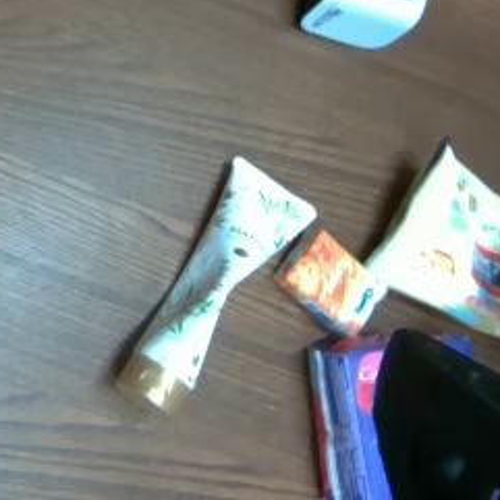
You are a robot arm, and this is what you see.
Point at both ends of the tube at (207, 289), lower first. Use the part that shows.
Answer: (135, 400) and (277, 178)
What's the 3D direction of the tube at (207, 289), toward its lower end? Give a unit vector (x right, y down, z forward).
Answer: (-0.47, 0.76, -0.45)
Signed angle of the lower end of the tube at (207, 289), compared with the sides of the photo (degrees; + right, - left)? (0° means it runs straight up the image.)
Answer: -33
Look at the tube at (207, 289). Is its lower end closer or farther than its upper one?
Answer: Closer.
